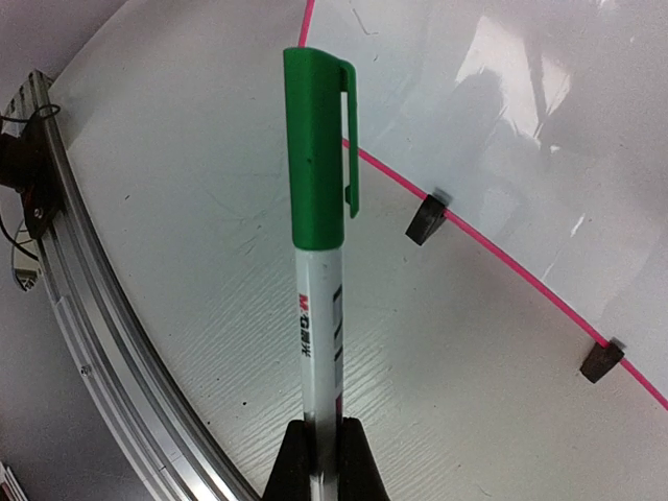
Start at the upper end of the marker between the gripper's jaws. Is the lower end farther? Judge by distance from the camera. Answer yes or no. yes
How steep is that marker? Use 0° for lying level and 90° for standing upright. 22 degrees
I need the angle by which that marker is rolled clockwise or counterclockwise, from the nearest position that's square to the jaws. 0 degrees
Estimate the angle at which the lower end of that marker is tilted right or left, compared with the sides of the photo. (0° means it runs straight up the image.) 1 degree right
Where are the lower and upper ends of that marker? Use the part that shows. x=324, y=500 and x=316, y=47
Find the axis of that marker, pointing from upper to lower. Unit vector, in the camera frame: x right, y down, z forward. [0.01, 0.98, 0.22]
